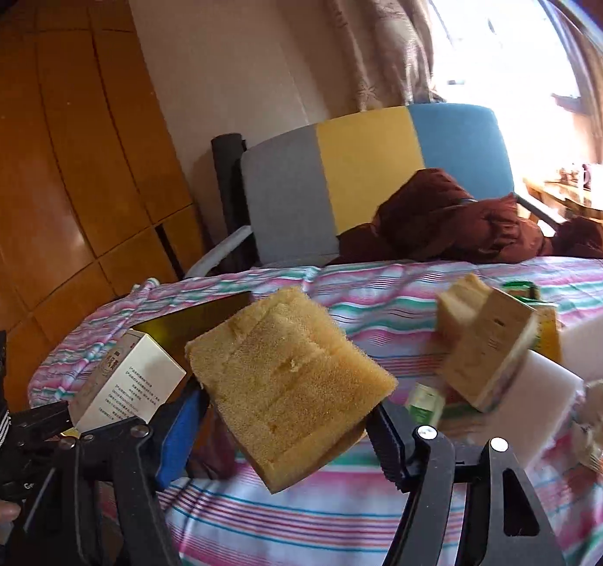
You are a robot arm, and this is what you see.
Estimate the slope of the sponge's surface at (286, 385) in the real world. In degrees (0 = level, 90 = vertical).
35°
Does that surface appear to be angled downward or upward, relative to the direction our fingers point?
up
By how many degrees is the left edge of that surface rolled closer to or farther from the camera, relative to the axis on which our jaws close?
9° farther
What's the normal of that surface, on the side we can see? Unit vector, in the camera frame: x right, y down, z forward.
(-0.10, -0.48, -0.87)
